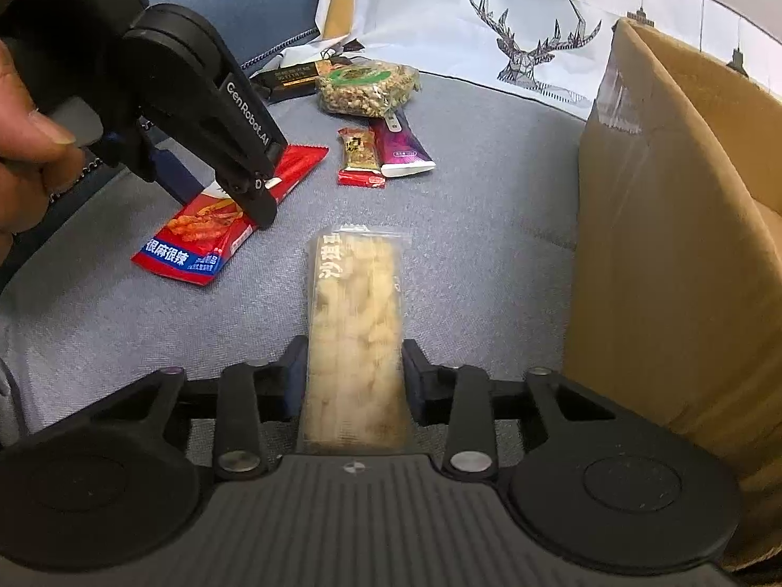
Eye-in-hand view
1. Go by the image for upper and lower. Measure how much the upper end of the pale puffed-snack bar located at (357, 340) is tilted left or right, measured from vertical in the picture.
0°
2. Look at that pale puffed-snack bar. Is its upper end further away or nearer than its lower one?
further away
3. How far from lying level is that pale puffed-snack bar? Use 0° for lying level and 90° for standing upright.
0°
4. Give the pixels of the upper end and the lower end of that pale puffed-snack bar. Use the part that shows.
(358, 226) and (356, 454)
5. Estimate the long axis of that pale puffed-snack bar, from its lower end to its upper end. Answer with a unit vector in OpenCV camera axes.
[-0.05, -0.81, 0.58]
